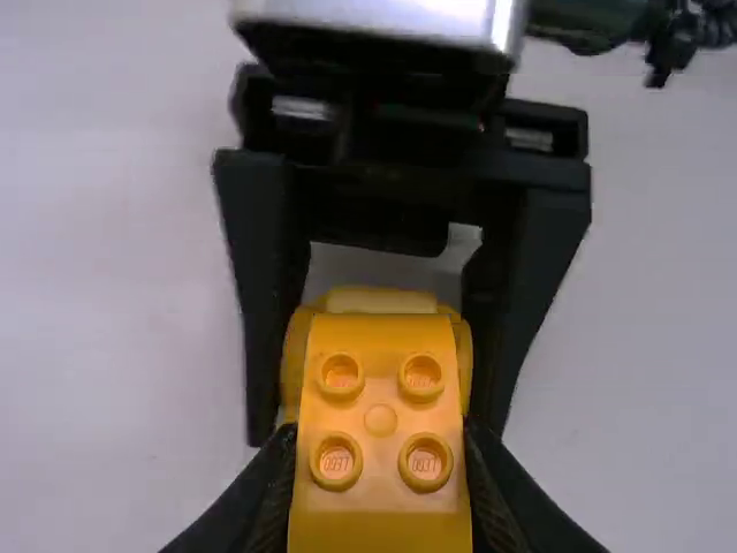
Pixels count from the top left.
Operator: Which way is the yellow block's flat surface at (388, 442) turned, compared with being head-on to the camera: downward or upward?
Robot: up
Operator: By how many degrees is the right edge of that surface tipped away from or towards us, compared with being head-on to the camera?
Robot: away by 2 deg
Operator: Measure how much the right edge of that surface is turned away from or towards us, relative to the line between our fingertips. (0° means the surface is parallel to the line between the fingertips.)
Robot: away by 2 deg
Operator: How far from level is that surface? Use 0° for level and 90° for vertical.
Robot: 2 deg
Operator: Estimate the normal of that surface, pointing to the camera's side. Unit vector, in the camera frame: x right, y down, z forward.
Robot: (0.00, -0.57, -0.82)
